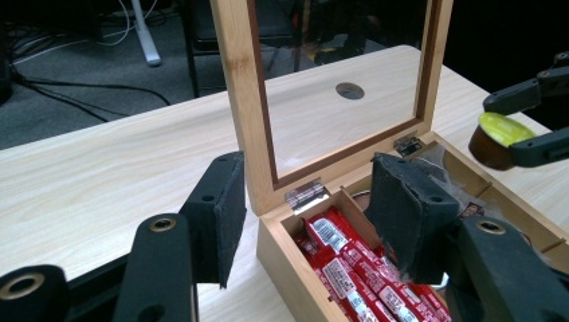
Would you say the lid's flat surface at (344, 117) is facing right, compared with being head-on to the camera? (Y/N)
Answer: Y
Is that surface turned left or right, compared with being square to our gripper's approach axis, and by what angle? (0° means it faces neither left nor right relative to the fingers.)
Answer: right by 34°
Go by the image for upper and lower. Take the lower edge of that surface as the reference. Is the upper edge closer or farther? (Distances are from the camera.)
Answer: closer
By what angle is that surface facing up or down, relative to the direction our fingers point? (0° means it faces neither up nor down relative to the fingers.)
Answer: down by 8°
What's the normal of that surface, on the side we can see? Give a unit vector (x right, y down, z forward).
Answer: x=0.55, y=0.36, z=-0.75
